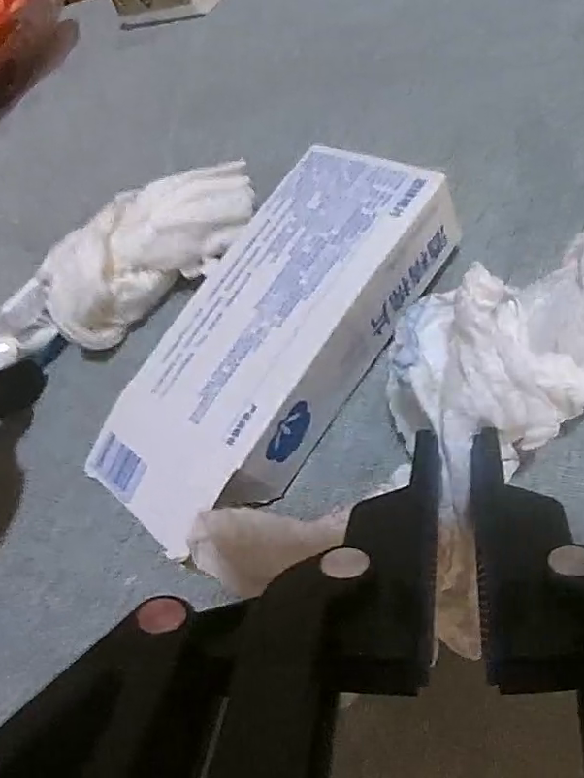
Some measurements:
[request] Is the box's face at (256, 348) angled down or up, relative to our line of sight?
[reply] Up.
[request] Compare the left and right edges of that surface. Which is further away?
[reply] Left.
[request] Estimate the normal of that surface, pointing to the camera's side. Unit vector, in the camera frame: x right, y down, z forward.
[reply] (-0.45, -0.44, -0.78)
